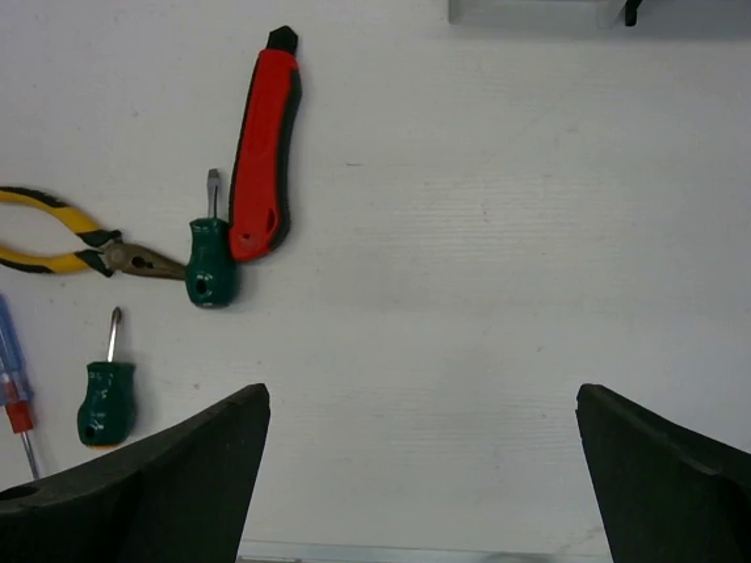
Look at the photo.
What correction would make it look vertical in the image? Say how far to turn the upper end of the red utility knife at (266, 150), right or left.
Turn it 8 degrees left.
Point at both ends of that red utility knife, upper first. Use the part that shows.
(283, 25) and (250, 263)
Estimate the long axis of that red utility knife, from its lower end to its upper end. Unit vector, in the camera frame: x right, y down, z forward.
x=0.14, y=-0.99, z=0.03
